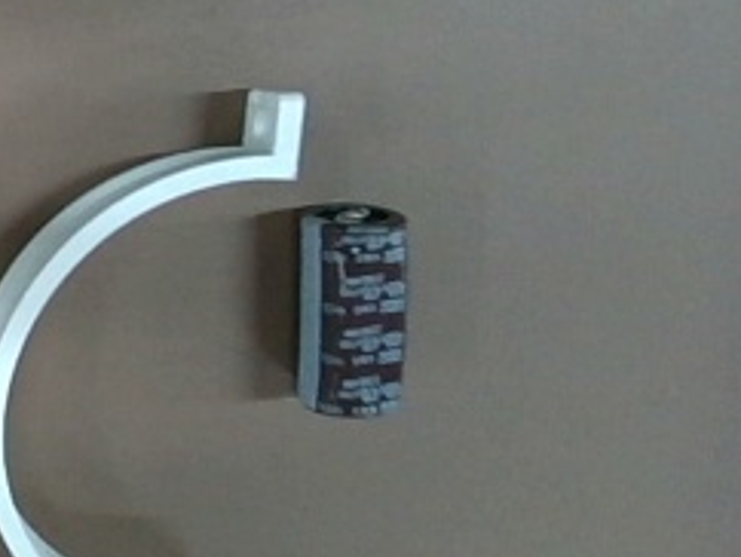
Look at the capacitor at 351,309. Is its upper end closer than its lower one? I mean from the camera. Yes
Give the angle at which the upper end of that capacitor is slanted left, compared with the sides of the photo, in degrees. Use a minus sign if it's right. -3
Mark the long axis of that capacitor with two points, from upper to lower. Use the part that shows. 356,203 and 347,416
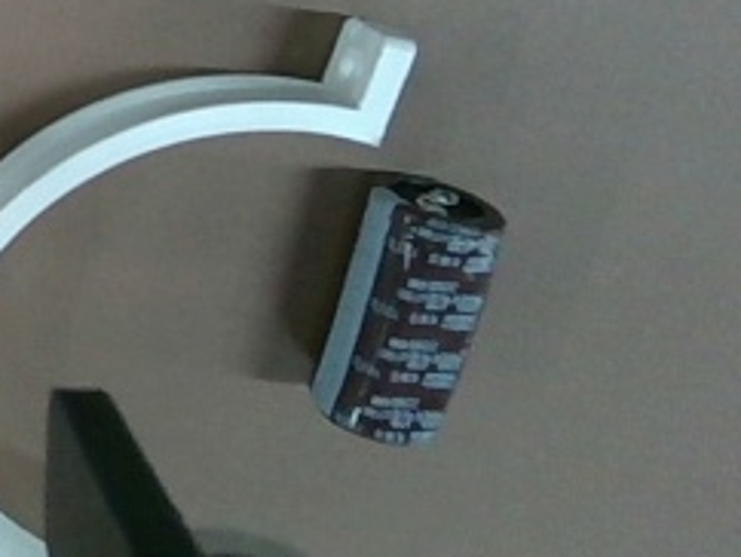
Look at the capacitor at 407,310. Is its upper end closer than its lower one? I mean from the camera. Yes
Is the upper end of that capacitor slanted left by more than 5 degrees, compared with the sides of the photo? No
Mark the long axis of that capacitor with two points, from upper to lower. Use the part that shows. 449,185 and 363,436
